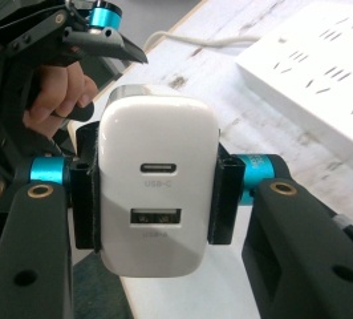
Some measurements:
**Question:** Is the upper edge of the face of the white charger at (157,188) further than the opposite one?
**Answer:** no

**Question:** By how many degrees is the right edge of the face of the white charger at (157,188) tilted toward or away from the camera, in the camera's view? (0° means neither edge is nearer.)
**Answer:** 6° away

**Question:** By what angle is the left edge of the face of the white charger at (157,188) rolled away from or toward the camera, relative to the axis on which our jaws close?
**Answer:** 2° away

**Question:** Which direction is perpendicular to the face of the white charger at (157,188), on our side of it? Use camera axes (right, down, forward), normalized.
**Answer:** x=0.16, y=0.25, z=-0.96

